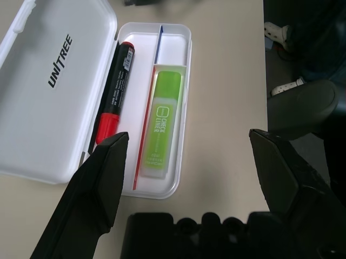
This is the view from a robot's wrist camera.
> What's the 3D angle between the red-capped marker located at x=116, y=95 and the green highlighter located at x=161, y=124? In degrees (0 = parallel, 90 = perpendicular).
1 deg
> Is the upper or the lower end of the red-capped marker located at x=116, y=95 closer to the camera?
The lower end
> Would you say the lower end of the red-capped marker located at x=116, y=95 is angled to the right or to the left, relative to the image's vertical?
To the left
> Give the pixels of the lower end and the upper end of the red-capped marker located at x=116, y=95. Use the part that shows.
x=103, y=145 and x=129, y=42
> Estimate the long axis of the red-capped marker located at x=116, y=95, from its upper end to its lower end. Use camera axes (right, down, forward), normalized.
x=-0.12, y=0.92, z=-0.37
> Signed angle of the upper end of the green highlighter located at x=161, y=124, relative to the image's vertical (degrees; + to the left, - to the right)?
-10
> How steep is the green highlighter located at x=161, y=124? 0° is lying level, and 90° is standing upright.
0 deg
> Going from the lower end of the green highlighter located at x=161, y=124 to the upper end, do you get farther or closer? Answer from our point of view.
Farther
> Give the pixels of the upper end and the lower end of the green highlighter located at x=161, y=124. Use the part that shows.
x=170, y=71 and x=152, y=177
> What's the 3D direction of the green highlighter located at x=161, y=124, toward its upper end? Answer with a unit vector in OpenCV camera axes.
x=0.13, y=-0.92, z=0.38
